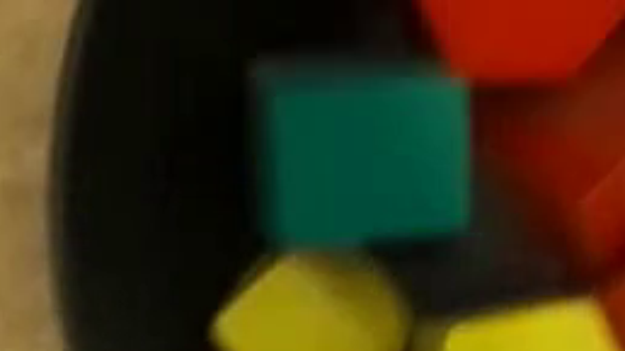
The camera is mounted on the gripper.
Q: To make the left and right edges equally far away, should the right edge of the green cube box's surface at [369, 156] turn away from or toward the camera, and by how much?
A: turn it toward the camera by 7°
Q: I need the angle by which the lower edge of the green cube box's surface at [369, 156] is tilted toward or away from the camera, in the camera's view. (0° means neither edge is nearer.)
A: away by 1°
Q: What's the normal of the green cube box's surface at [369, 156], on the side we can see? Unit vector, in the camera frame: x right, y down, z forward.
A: x=0.09, y=0.03, z=-0.99
